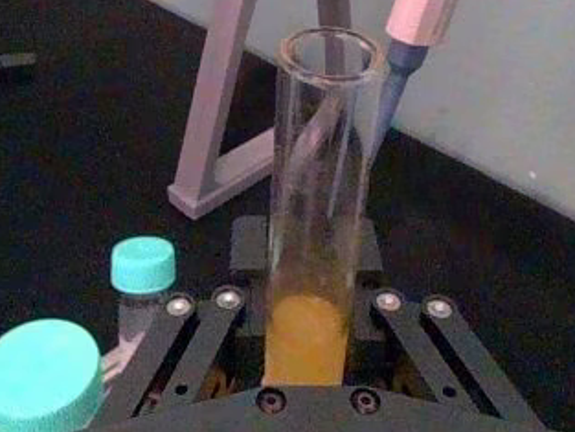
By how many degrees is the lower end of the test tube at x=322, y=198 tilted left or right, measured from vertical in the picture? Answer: 7 deg left.
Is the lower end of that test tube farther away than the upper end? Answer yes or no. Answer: Yes.
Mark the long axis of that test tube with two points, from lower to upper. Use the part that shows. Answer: x=300, y=387 and x=342, y=28
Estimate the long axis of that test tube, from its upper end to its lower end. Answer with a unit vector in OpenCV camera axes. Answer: [-0.07, 0.76, 0.65]
